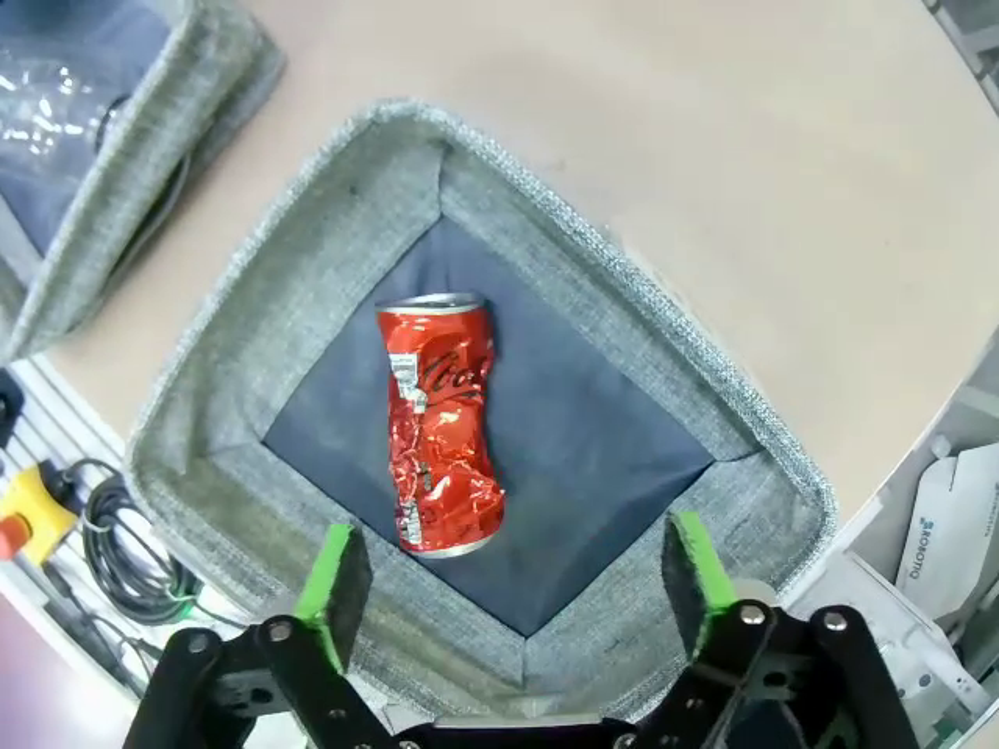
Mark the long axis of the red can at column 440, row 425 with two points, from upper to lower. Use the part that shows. column 432, row 294 and column 452, row 556
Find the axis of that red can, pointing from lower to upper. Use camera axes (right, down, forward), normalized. x=-0.04, y=-0.97, z=-0.25
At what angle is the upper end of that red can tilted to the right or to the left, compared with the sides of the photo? 4° left
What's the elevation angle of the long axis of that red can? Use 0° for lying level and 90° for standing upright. 3°
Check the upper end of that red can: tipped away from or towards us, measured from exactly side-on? Towards
